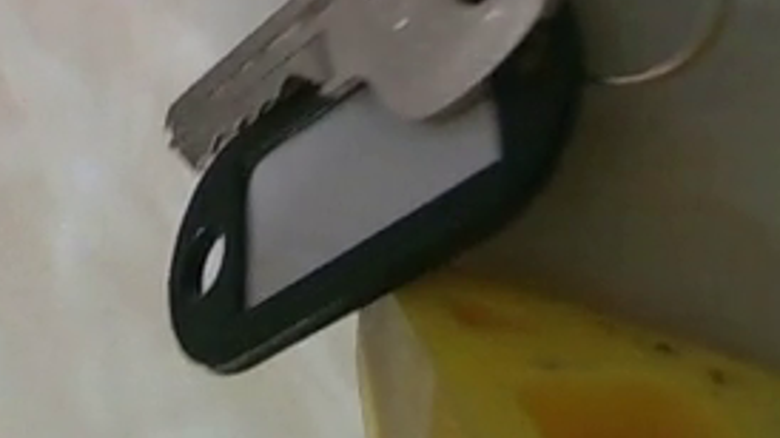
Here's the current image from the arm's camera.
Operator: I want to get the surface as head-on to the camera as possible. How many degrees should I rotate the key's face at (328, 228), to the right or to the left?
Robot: Turn it 48° to the right
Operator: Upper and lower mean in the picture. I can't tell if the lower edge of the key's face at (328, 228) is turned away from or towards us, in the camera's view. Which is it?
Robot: Towards us
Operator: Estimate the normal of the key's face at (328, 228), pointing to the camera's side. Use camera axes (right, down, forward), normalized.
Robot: x=-0.70, y=-0.16, z=-0.70
